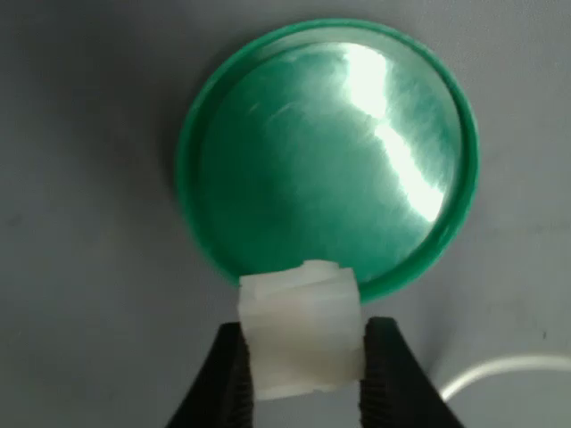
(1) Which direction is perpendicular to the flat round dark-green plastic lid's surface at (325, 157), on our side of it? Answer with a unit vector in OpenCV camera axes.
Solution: x=0.06, y=0.40, z=-0.91
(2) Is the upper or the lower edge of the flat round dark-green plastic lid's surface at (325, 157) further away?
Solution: The lower edge.
